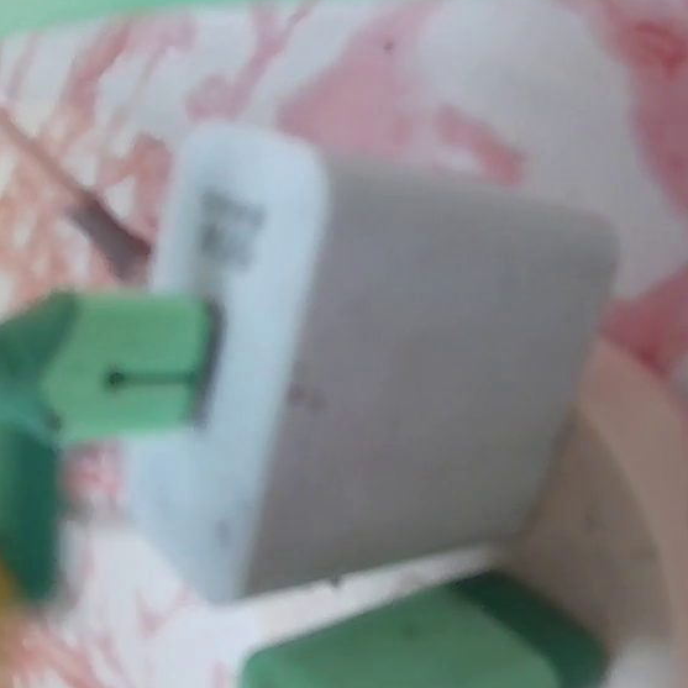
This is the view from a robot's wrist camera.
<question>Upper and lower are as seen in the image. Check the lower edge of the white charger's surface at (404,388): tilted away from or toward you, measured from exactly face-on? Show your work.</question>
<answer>Normal (right, down, forward): x=0.57, y=0.38, z=-0.73
Result: away from me</answer>
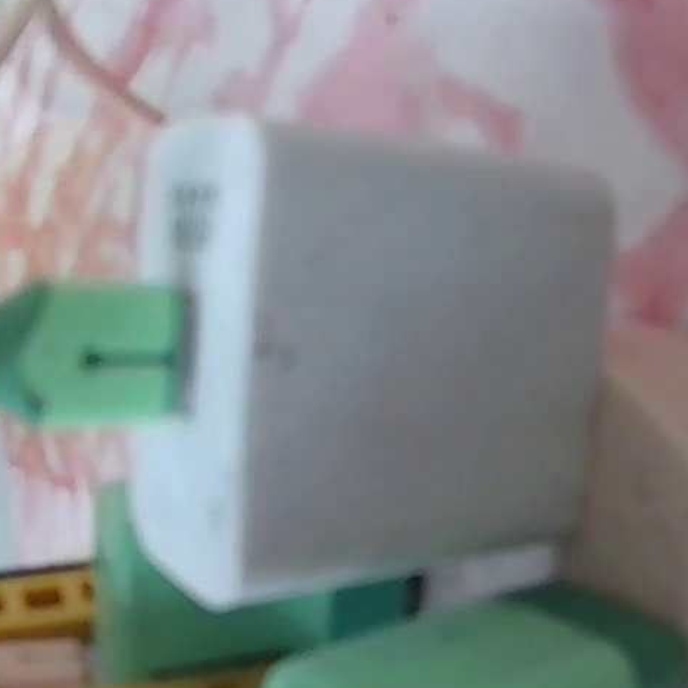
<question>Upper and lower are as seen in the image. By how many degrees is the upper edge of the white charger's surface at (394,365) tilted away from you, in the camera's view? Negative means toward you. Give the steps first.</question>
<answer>Normal (right, down, forward): x=0.46, y=0.19, z=-0.87
Result: -14</answer>
